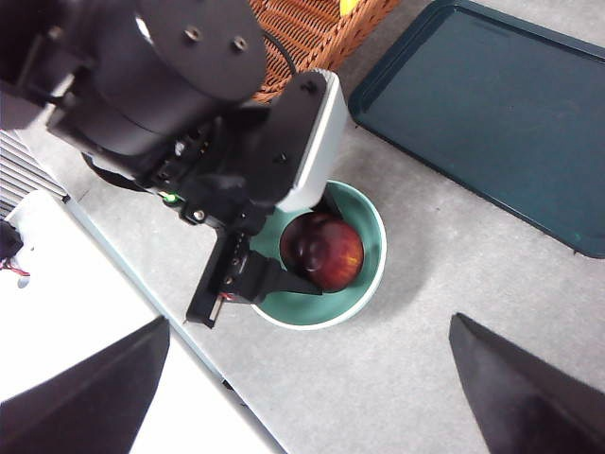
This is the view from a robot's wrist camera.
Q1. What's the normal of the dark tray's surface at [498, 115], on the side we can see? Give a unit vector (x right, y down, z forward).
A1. x=-0.35, y=-0.36, z=-0.87

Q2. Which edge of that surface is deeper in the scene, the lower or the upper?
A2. The upper edge

